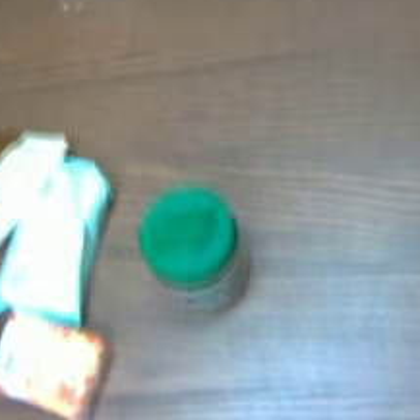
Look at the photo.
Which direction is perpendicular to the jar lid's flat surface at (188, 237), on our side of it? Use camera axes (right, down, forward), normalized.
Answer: x=-0.18, y=-0.34, z=-0.92
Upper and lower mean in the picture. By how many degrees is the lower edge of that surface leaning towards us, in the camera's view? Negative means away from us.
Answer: 18
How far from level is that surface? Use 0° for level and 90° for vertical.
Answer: 0°
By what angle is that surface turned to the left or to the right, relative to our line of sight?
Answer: 13° left
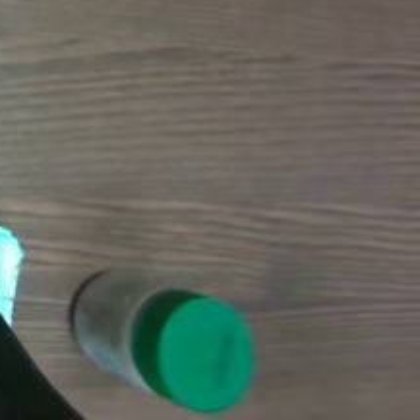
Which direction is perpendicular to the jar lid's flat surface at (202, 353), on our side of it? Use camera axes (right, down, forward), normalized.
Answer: x=0.70, y=0.05, z=-0.71
